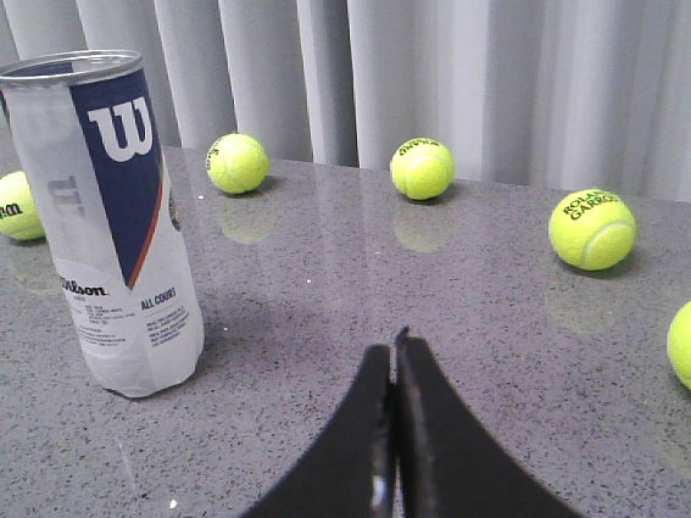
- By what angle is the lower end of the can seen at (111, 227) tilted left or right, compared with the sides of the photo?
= 16 deg right
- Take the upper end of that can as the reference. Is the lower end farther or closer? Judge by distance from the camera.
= farther
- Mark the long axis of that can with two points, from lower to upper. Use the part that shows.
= (157, 391) and (61, 53)
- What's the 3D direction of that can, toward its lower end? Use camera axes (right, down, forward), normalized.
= x=0.04, y=0.82, z=0.57
